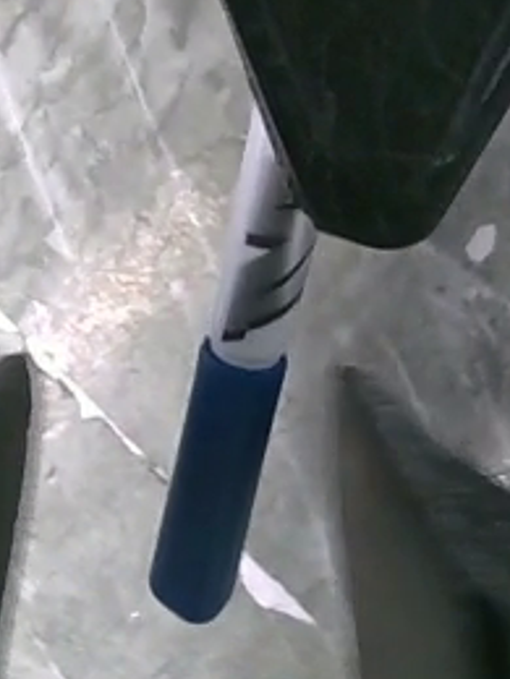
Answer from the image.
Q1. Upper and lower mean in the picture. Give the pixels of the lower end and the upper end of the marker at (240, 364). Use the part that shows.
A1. (184, 620) and (293, 118)

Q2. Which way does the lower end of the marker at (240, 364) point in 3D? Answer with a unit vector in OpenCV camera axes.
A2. [-0.19, 0.83, 0.52]

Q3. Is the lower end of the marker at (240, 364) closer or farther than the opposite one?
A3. Farther.

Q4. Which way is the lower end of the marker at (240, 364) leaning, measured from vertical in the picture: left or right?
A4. Left.

